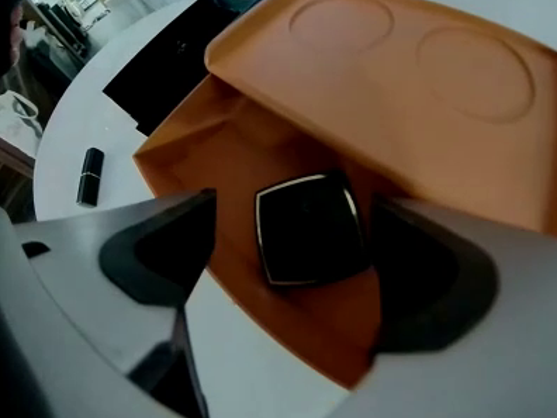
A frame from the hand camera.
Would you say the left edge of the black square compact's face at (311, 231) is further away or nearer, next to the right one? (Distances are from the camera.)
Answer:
Further away
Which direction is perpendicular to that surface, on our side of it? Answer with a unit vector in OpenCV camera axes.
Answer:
x=-0.30, y=-0.15, z=-0.94
